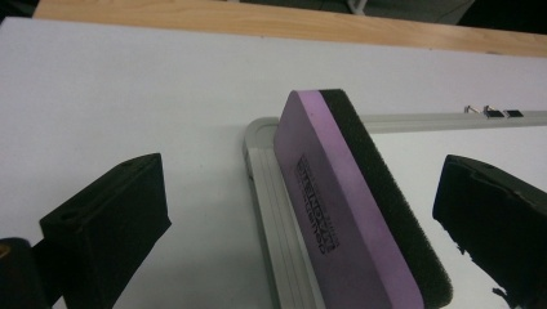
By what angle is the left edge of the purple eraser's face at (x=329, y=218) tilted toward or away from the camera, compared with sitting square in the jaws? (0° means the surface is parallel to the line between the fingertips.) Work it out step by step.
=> Normal (right, down, forward): [-0.93, 0.08, -0.36]
Line between the fingertips: [1.00, 0.00, 0.00]
Result: 68 degrees away
